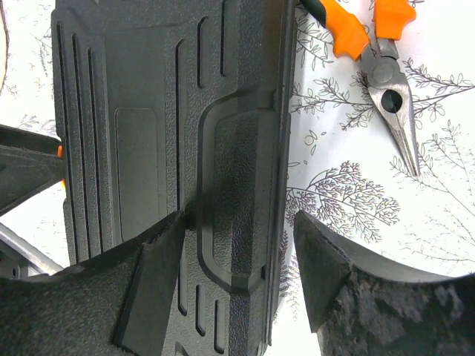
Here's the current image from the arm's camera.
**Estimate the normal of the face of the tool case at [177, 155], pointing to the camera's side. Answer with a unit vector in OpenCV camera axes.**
x=-0.42, y=0.16, z=-0.89

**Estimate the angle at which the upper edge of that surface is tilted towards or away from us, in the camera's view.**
Towards by 7 deg

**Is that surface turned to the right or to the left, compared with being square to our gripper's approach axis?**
Left

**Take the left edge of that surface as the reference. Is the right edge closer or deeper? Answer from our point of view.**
Closer

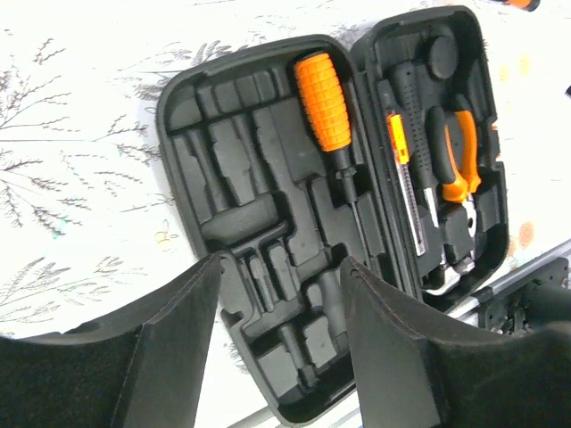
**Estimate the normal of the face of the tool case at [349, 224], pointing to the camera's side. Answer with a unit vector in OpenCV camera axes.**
x=0.49, y=0.11, z=-0.87

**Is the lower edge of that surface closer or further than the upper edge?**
Further

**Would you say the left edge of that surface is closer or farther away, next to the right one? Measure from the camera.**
Closer

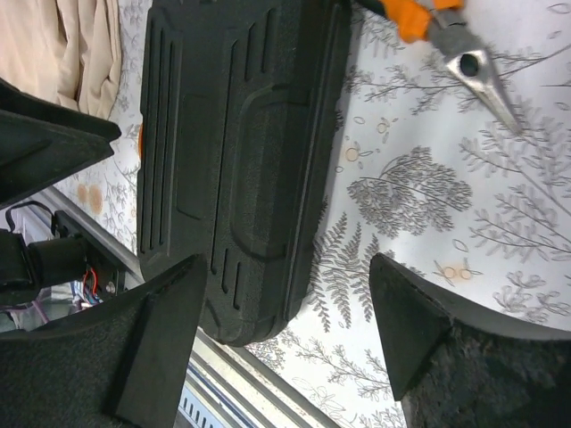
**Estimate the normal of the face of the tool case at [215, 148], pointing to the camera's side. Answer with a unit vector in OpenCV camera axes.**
x=-0.62, y=0.12, z=-0.78

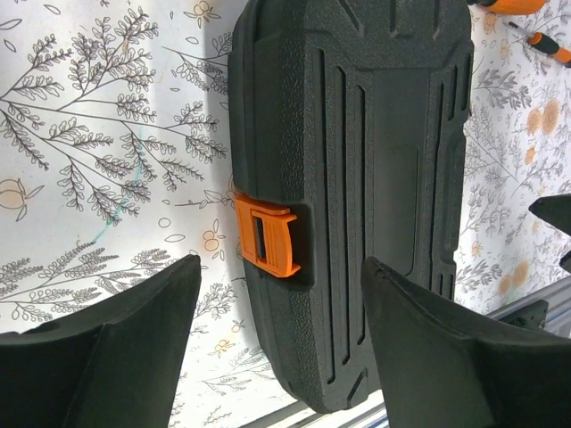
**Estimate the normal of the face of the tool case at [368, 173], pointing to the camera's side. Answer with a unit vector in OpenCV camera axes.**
x=0.51, y=0.22, z=-0.83

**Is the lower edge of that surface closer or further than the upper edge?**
Further

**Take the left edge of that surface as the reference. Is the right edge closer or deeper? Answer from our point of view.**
Deeper

